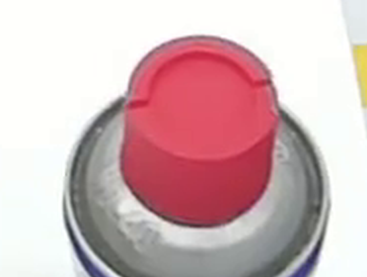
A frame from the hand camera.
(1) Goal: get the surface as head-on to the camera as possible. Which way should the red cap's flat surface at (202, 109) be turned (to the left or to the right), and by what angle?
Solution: Turn it 2° to the left.
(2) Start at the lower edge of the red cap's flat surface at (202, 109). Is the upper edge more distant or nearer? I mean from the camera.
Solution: More distant.
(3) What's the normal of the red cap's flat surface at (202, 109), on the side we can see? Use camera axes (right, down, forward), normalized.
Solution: (0.01, -0.44, -0.90)
